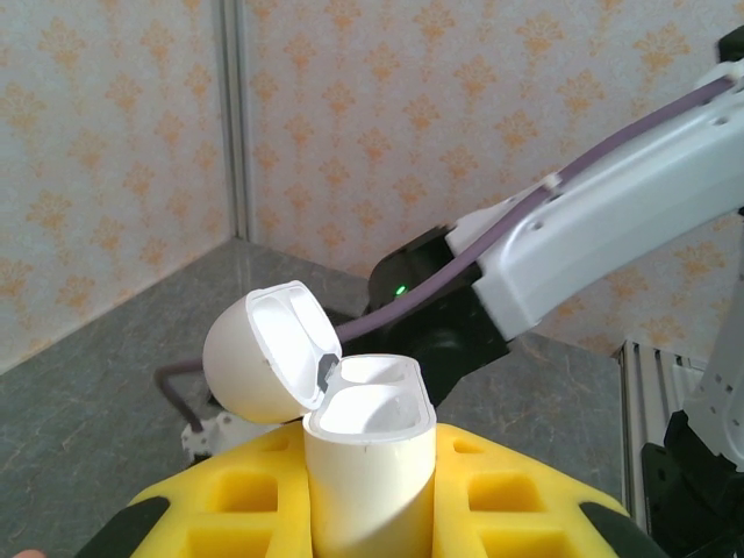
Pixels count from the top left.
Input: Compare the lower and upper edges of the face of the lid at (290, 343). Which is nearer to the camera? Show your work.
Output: Normal (right, down, forward): [0.87, -0.47, -0.15]
Result: the lower edge
